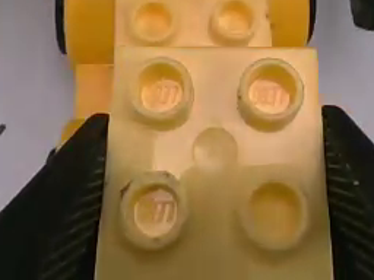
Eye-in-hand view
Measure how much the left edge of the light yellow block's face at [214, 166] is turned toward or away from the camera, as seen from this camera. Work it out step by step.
Normal (right, down, forward): (-0.11, -0.22, -0.97)
Result: 4° away from the camera
